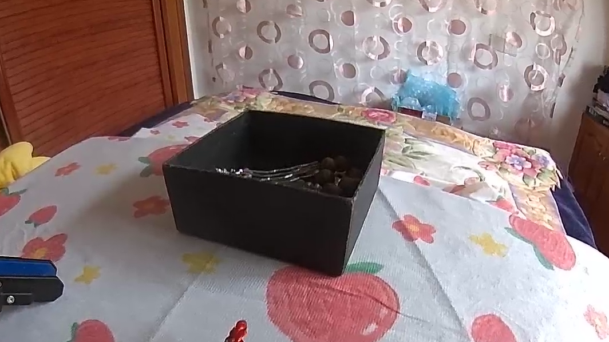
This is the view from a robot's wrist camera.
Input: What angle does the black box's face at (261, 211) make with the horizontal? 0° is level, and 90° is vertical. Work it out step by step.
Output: Normal (right, down, forward): [-0.33, 0.41, -0.85]
Up: [0.03, -0.89, -0.45]
Result: 90 degrees
